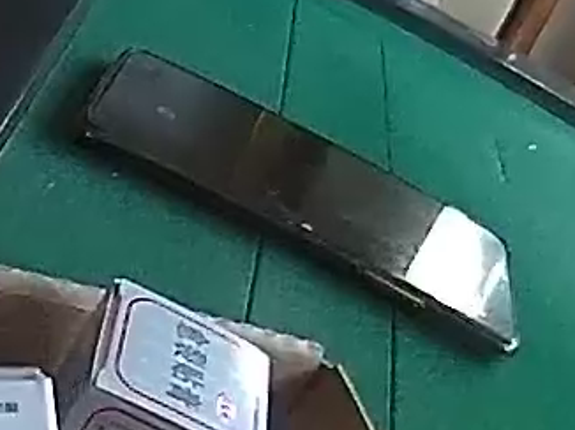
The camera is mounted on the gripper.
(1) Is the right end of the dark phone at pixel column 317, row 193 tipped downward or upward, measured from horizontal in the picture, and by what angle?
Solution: 28° downward
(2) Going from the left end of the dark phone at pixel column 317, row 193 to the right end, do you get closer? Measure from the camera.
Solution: No
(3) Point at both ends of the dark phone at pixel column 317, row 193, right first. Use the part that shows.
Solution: column 532, row 314 and column 94, row 85
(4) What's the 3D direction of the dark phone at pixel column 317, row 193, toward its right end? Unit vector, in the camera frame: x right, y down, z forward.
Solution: (0.89, 0.44, 0.12)
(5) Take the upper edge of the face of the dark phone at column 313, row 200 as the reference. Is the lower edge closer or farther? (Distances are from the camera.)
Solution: Closer
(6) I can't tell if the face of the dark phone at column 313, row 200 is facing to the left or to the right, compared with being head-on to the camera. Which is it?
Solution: To the right
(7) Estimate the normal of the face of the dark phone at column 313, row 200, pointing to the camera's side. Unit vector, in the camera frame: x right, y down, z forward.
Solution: (0.44, -0.75, -0.49)
